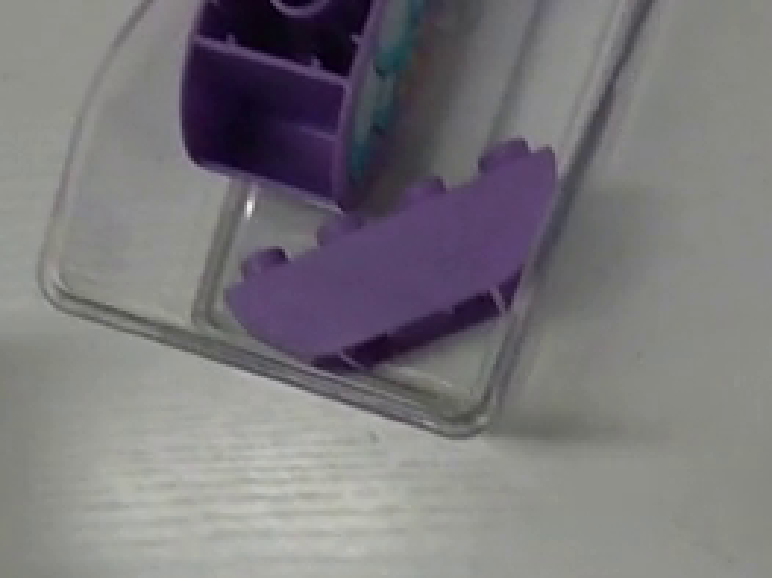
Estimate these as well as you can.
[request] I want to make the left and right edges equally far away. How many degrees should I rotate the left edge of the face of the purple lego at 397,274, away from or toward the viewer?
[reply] turn it 8° toward the viewer
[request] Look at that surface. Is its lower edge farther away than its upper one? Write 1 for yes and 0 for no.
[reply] 0
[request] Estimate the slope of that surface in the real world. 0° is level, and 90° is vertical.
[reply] 1°
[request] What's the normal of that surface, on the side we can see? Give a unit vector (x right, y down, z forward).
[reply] [-0.14, -0.16, -0.98]
